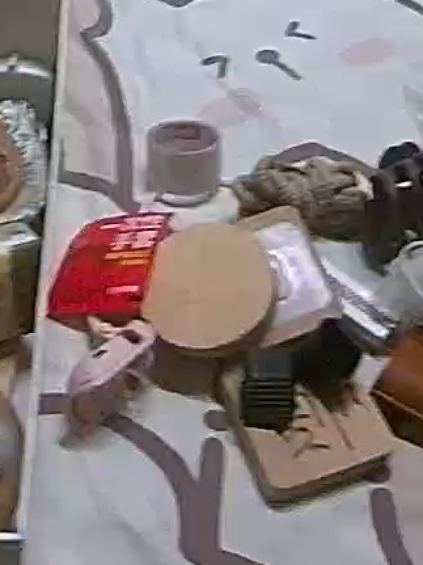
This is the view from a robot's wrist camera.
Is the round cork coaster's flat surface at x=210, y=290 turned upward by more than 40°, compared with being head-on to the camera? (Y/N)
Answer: N
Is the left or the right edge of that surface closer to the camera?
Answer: The right edge
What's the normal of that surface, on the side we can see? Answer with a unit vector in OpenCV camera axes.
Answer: (-0.18, -0.37, -0.91)
